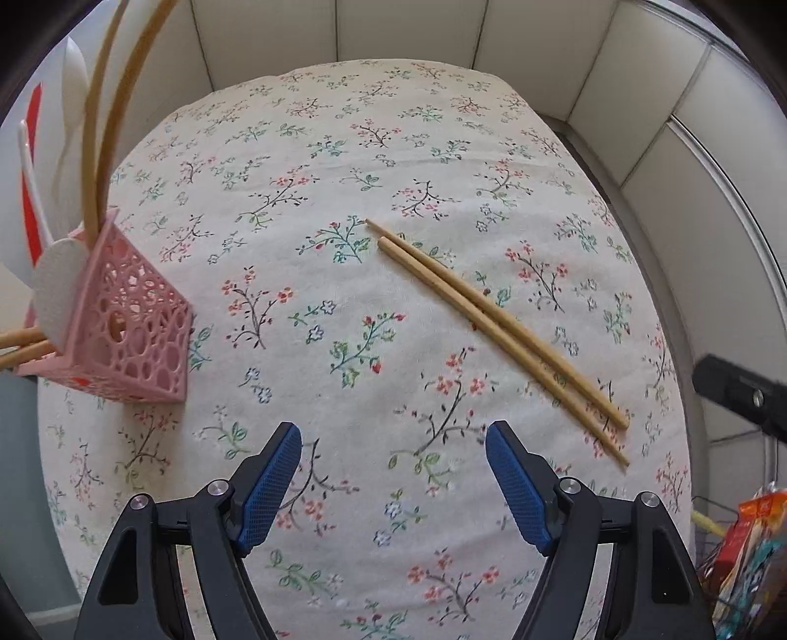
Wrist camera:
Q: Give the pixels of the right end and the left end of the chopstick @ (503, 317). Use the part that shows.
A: (627, 428) and (365, 221)
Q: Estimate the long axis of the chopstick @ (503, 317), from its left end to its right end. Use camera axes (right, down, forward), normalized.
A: [0.78, 0.60, -0.21]
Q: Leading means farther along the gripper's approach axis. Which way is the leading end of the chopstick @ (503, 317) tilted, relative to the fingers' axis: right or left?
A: left
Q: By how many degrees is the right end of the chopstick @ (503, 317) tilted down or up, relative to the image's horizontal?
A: 38° down
